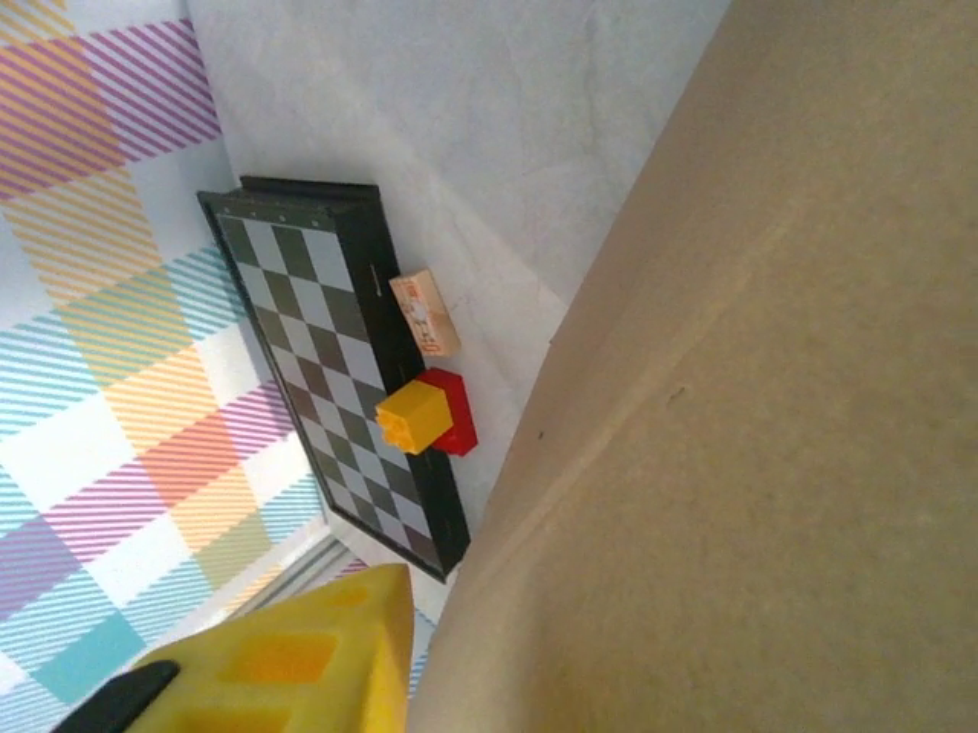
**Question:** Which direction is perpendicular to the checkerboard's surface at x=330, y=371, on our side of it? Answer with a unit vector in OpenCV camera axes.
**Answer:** x=-0.64, y=0.50, z=-0.59

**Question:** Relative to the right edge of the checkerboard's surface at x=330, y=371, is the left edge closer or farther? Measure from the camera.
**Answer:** Farther.

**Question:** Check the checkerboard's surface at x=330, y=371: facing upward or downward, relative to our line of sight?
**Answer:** Downward.

